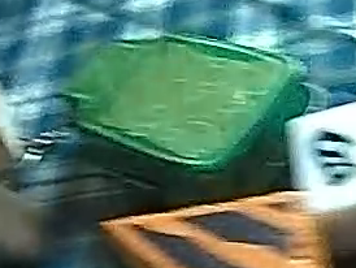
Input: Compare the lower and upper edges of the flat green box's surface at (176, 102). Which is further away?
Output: the upper edge
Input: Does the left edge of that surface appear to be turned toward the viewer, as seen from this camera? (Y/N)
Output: N
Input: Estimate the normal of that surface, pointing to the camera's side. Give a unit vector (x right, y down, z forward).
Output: (-0.37, -0.65, -0.67)
